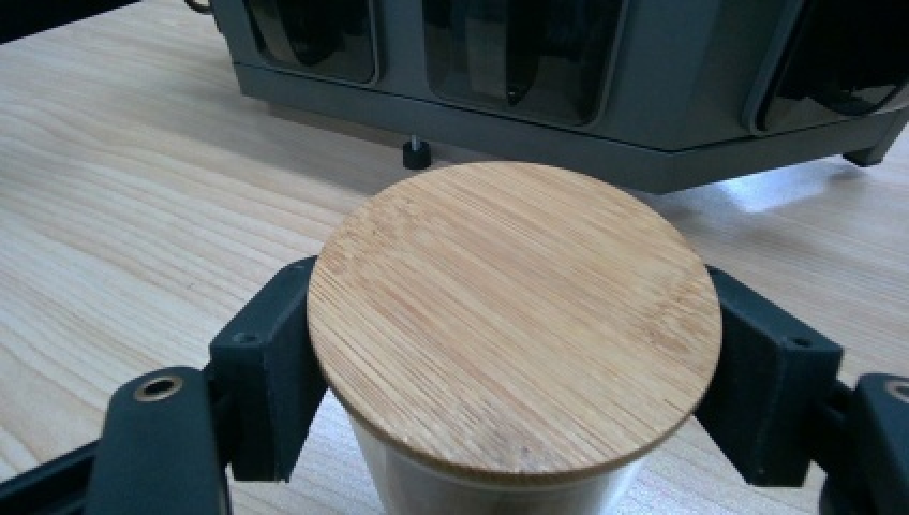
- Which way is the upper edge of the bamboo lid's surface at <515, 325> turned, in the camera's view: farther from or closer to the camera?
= farther from the camera
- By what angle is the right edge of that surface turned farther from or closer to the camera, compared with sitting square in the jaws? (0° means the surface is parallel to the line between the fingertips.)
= closer to the camera by 2 deg
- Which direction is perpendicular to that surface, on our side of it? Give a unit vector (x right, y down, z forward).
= [-0.02, -0.71, -0.70]
